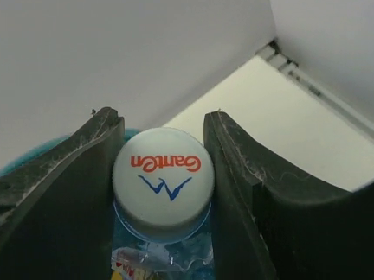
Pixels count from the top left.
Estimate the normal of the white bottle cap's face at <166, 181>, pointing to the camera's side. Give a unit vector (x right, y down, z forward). x=0.05, y=-0.45, z=-0.89
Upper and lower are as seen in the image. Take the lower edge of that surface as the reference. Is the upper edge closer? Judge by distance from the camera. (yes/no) No.
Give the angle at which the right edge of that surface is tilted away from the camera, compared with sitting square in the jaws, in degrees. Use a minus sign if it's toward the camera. 1
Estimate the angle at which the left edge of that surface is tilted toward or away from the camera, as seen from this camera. 0°.
